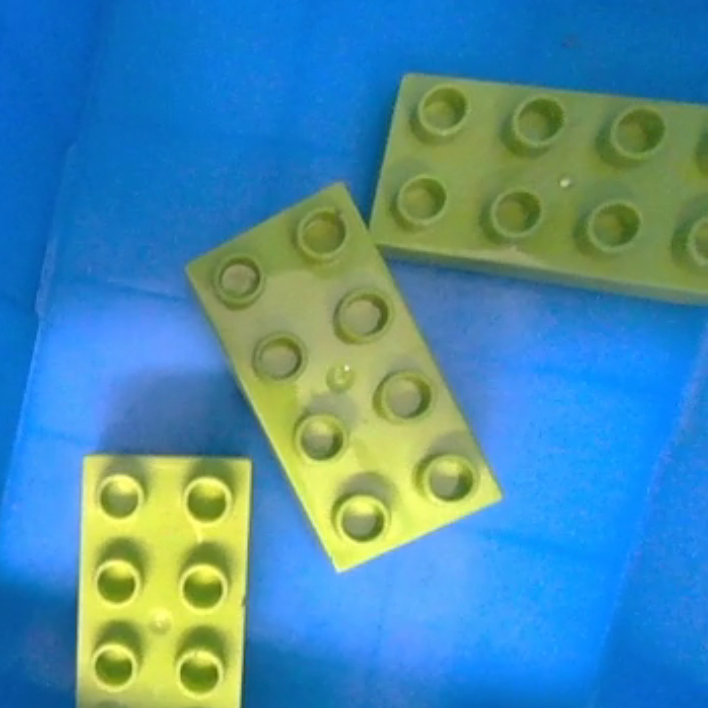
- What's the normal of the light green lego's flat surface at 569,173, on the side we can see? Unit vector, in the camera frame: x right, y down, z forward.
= (0.30, -0.16, -0.94)
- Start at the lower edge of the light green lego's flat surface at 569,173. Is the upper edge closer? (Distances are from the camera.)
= Nope
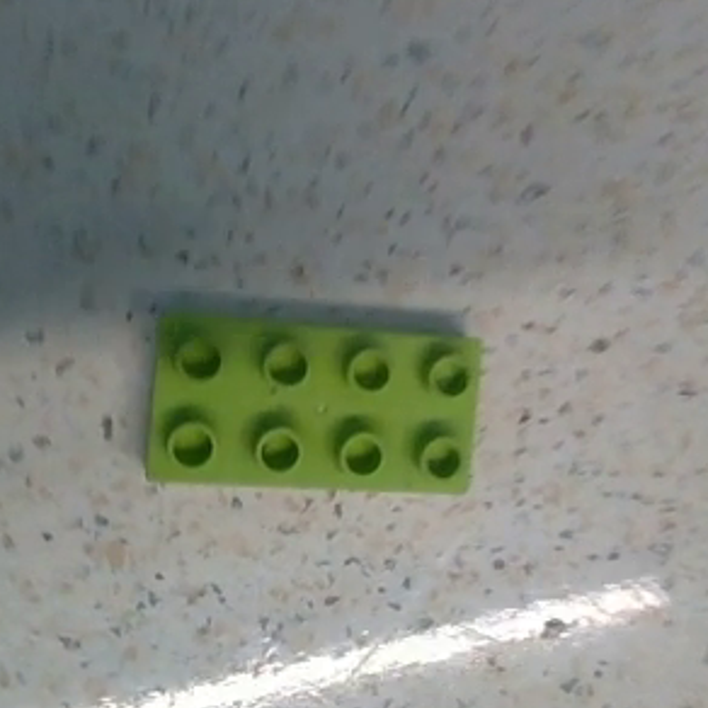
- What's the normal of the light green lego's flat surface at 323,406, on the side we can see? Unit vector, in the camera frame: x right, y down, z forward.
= (0.22, 0.07, -0.97)
